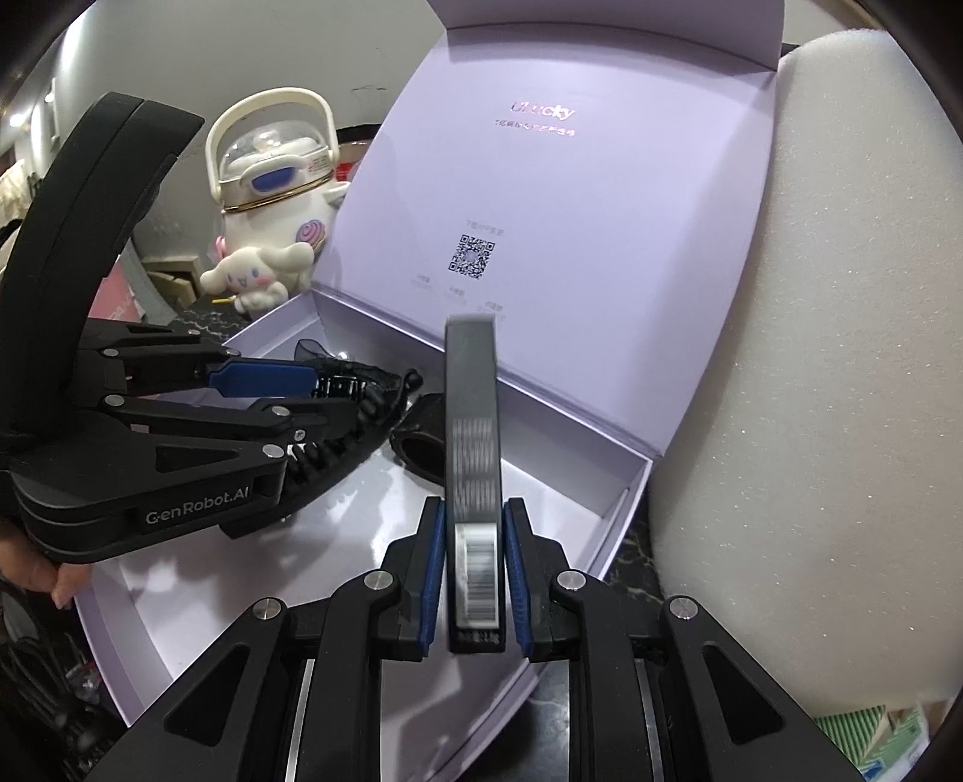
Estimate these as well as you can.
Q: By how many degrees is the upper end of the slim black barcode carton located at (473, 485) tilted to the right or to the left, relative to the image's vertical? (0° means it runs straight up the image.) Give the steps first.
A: Ends: upper (468, 316); lower (479, 652)
Result: 2° left
